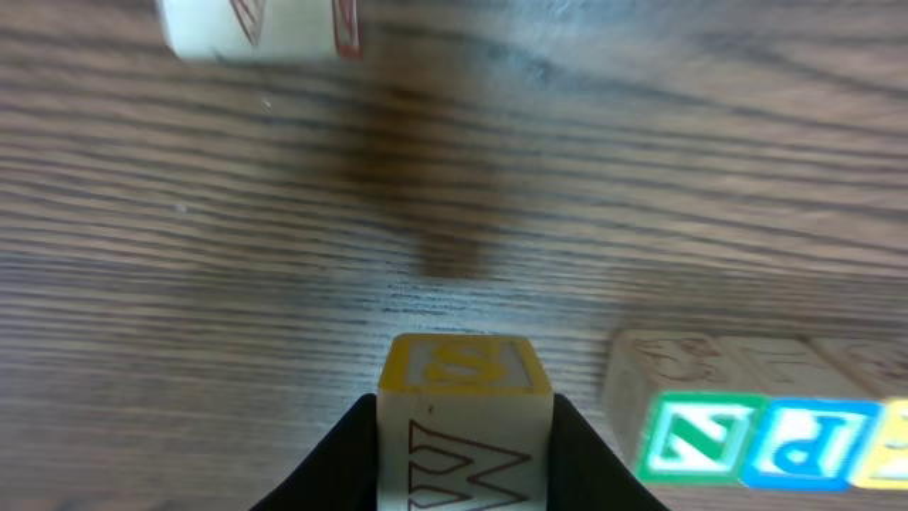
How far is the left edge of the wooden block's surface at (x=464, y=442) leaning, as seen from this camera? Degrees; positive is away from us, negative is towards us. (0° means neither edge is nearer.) -2
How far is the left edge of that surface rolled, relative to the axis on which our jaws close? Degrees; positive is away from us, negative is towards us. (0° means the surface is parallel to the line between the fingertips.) -1
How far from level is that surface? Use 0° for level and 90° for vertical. 15 degrees
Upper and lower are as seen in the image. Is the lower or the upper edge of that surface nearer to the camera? Upper
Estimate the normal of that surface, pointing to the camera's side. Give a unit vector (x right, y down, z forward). (0.01, 0.12, -0.99)
